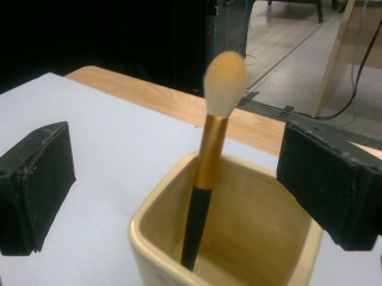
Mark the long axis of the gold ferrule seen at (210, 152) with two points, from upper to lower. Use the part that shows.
(217, 116) and (204, 189)
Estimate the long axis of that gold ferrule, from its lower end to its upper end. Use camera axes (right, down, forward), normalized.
x=0.14, y=-0.96, z=-0.25
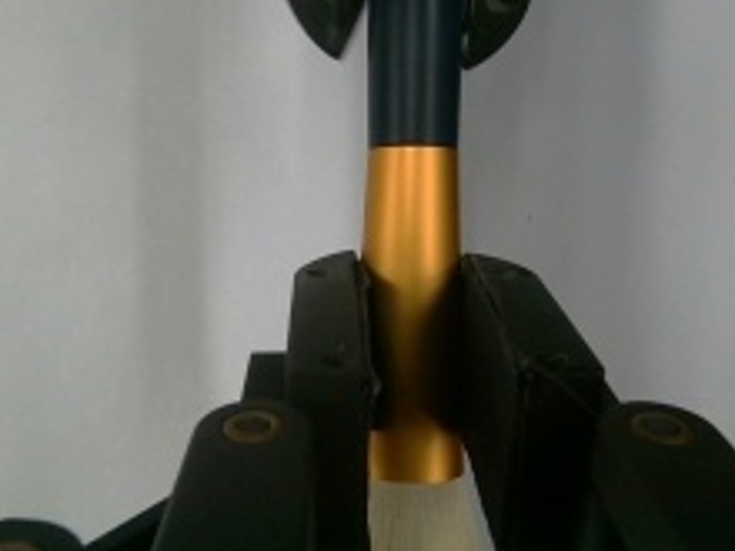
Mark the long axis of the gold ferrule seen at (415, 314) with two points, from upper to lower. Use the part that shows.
(411, 146) and (418, 482)
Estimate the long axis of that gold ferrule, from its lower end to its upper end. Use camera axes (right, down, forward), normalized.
x=-0.03, y=-0.99, z=-0.14
